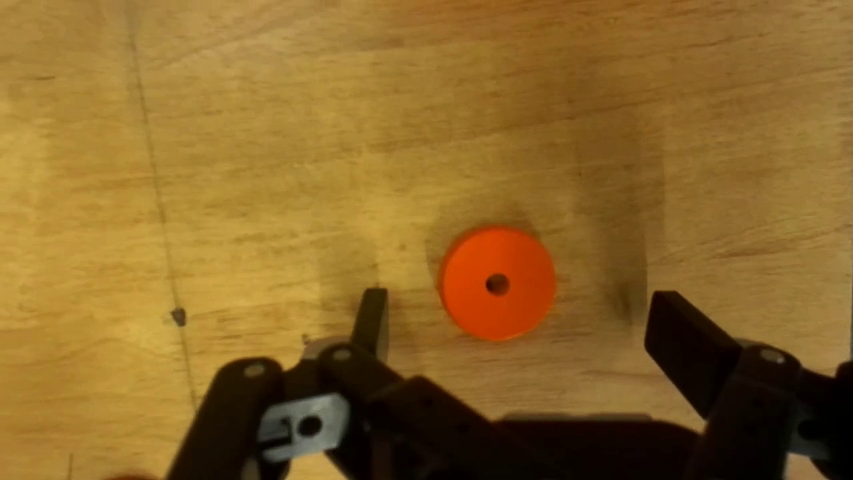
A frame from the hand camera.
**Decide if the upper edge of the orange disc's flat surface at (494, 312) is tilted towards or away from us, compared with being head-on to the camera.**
towards

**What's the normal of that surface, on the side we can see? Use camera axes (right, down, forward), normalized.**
(0.02, 0.13, -0.99)

